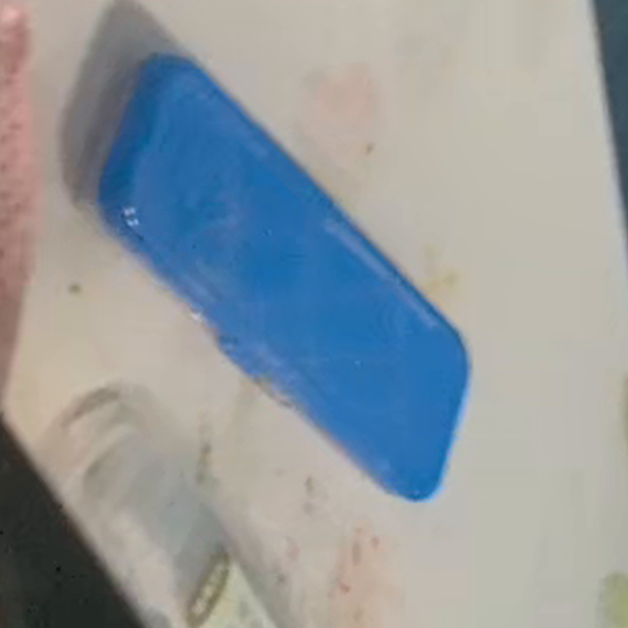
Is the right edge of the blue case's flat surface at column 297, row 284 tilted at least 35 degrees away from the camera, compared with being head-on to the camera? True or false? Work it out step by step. Normal (right, down, forward): x=0.80, y=0.19, z=-0.57
Result: true
